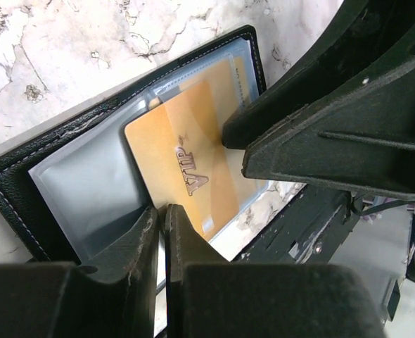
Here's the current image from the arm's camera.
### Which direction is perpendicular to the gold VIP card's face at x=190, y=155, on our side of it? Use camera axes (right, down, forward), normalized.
(0.74, 0.12, -0.66)

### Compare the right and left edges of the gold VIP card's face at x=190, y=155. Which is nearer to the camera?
Left.

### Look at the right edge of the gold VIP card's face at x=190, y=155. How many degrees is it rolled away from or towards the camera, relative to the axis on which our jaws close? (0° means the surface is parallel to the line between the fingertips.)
42 degrees away.

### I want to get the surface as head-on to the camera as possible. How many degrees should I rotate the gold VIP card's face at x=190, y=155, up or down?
Turn it 7 degrees up.

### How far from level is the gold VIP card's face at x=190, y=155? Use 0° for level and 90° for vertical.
3 degrees.

